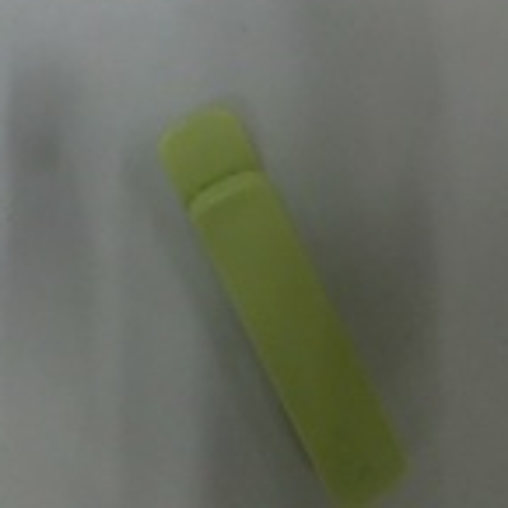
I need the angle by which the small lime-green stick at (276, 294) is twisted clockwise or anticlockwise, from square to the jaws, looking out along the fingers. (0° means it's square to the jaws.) anticlockwise by 26 degrees
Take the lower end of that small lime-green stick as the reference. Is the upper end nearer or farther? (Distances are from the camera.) nearer
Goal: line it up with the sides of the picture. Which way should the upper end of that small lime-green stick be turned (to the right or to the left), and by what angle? turn it right by 25 degrees
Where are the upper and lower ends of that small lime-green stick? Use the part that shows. (190, 113) and (374, 501)
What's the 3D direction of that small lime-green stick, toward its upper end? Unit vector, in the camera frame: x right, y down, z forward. [-0.42, -0.87, -0.26]
